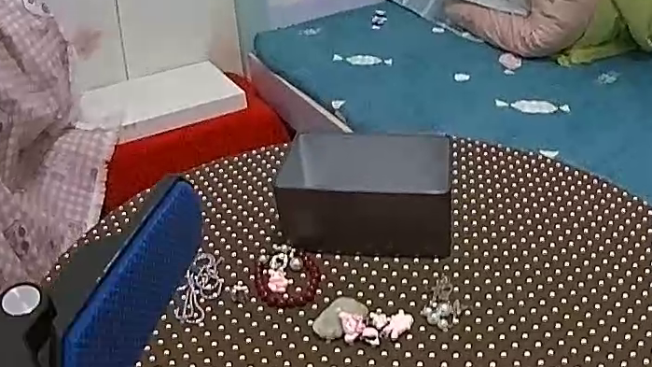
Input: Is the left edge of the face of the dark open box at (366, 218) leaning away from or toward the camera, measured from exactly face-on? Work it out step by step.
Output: Normal (right, down, forward): x=-0.20, y=0.56, z=-0.81
Result: away
